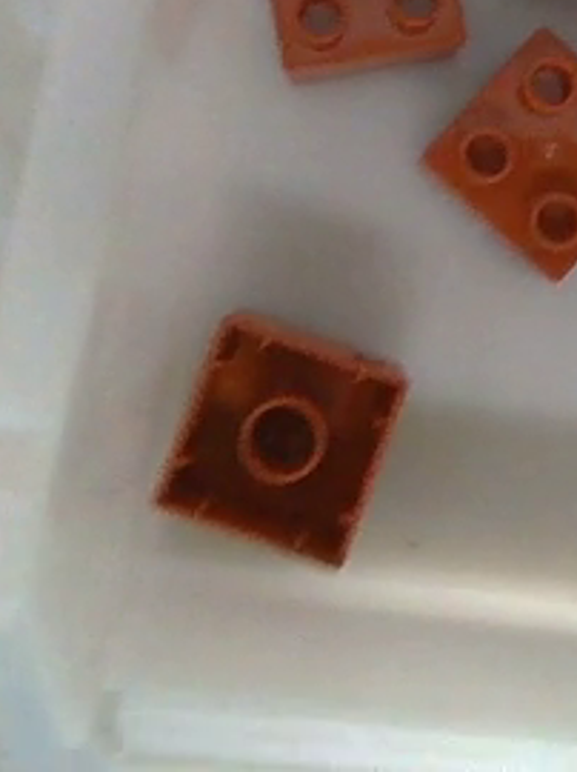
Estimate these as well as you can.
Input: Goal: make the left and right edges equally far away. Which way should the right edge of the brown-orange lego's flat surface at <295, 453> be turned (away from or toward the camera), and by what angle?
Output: 0 deg
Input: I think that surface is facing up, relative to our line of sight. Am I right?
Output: no
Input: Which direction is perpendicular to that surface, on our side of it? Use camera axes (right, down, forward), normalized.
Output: [0.00, 0.14, -0.99]
